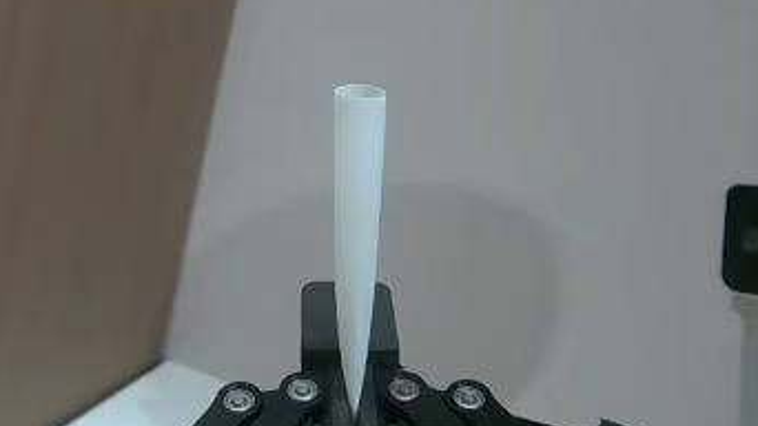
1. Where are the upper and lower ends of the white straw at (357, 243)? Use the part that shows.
(361, 85) and (353, 409)
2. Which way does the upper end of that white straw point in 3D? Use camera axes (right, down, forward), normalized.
x=0.03, y=-0.95, z=-0.32
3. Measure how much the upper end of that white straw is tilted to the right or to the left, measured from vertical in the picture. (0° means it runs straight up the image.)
1 degree to the right
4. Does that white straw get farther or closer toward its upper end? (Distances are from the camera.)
closer
